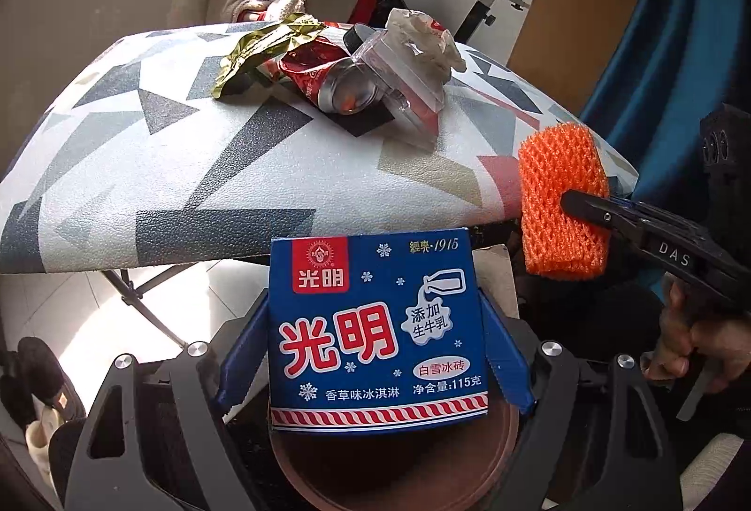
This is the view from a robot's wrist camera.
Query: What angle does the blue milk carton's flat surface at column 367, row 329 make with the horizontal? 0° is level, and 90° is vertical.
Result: 21 deg.
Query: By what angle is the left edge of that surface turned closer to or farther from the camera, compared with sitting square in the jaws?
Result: Farther from the camera by 1 deg.
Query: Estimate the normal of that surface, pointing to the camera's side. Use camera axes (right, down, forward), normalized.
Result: (0.01, -0.27, -0.96)
